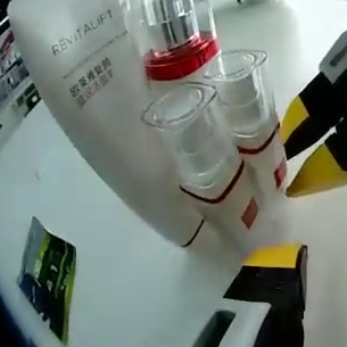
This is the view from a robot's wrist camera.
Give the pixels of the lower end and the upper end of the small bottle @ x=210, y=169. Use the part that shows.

x=258, y=244 and x=174, y=88

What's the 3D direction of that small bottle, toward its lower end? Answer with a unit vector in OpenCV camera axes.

x=0.48, y=0.70, z=0.54

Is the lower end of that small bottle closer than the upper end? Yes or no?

no

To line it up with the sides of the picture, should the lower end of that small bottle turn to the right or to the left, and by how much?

turn it to the left by 28°

